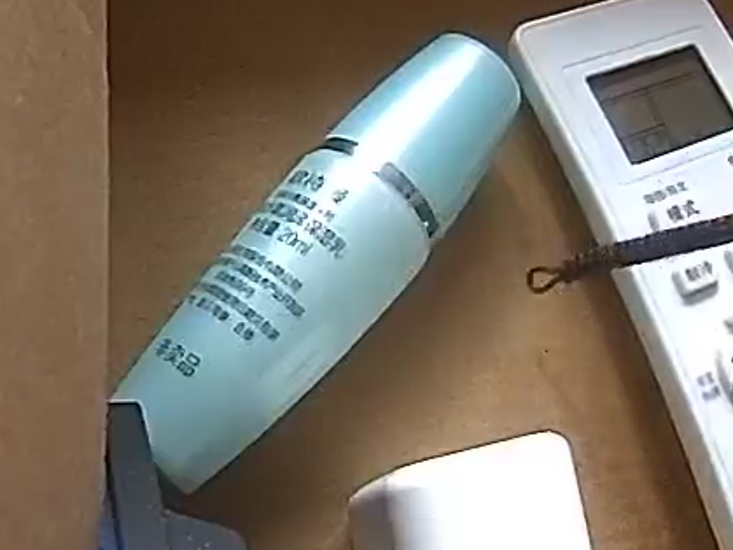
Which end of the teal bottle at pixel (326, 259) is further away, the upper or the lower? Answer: the upper end
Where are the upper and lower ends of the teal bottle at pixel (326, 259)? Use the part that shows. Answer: (497, 50) and (145, 460)
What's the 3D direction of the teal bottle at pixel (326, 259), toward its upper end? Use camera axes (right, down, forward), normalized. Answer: [0.62, -0.73, 0.30]
